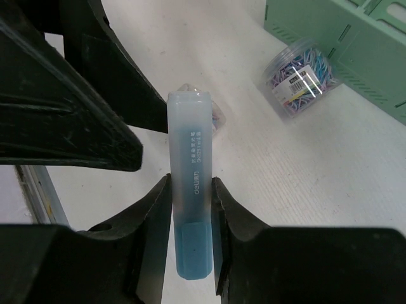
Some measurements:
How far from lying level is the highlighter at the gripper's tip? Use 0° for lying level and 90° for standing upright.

15°.

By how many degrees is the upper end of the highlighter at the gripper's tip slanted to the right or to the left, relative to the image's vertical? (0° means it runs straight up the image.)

0°.

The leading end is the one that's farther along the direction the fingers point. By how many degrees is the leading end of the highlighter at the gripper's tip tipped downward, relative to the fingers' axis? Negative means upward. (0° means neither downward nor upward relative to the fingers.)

-47

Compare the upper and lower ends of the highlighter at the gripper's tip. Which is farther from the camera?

Lower.

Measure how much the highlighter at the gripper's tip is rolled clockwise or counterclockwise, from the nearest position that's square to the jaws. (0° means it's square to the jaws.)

0°.

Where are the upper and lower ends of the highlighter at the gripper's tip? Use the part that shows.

column 191, row 90 and column 192, row 279

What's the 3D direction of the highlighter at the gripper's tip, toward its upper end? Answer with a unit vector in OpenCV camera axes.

(0.00, -0.99, -0.13)

